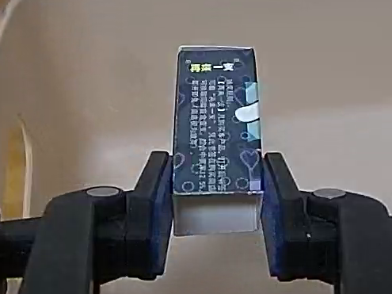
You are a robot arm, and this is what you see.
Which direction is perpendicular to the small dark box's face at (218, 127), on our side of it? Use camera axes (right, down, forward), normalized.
x=-0.05, y=-0.55, z=-0.84
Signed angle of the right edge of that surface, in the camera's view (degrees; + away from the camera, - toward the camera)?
-2
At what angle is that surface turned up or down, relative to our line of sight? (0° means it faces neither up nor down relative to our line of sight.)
35 degrees up
